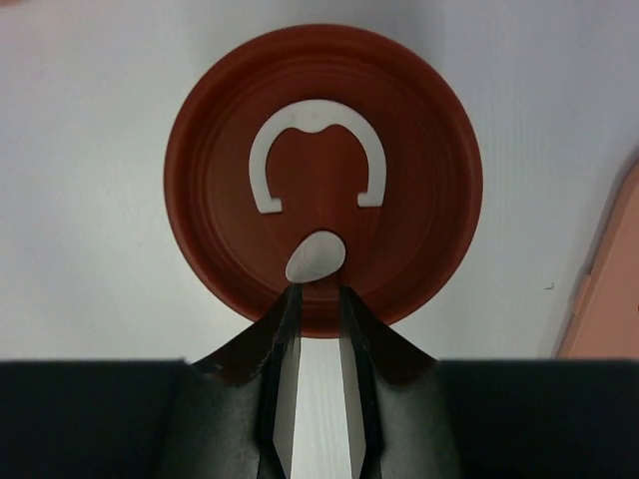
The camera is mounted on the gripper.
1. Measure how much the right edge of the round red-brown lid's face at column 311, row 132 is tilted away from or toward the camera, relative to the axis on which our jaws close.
toward the camera by 4 deg
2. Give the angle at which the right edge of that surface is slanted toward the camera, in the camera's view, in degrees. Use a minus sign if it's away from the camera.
6
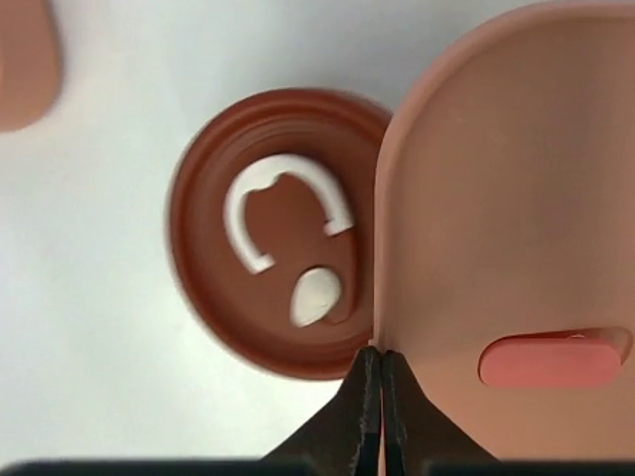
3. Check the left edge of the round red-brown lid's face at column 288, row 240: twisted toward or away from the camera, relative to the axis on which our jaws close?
away from the camera
